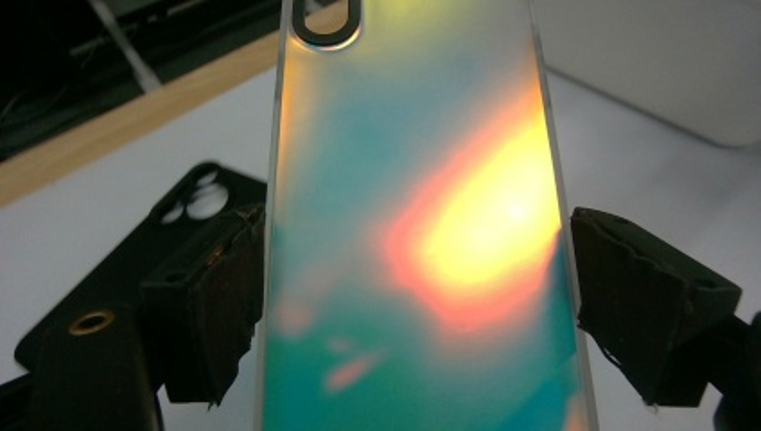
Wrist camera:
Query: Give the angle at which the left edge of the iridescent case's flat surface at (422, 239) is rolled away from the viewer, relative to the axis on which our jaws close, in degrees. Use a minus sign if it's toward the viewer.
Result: 1
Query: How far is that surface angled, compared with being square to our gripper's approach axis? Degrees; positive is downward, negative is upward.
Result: -28
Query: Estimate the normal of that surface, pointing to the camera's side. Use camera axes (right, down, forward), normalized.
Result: (-0.02, -0.17, -0.98)
